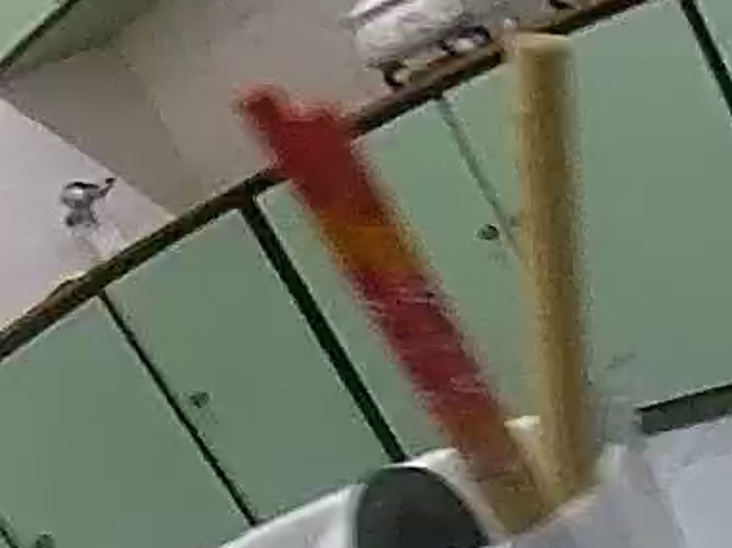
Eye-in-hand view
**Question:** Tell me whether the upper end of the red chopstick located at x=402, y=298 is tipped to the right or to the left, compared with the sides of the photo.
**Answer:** to the left

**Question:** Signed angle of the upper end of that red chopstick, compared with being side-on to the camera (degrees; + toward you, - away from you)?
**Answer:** 34

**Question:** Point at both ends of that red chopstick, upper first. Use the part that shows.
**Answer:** x=270, y=78 and x=533, y=524

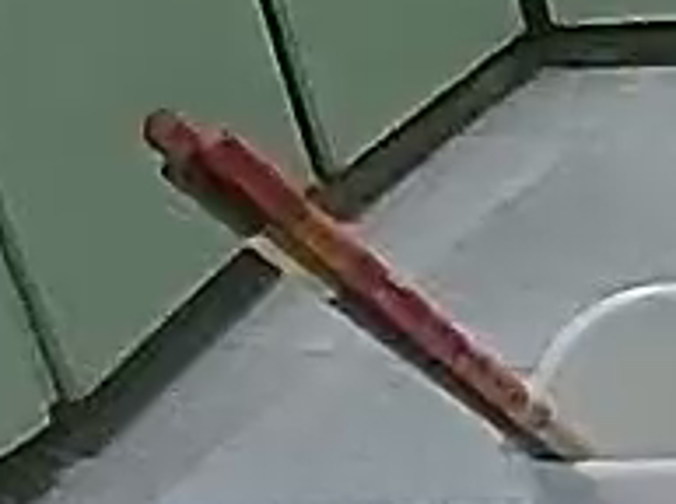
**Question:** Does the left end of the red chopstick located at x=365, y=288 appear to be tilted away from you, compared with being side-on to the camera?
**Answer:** no

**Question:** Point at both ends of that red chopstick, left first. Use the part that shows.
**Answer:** x=151, y=113 and x=582, y=461

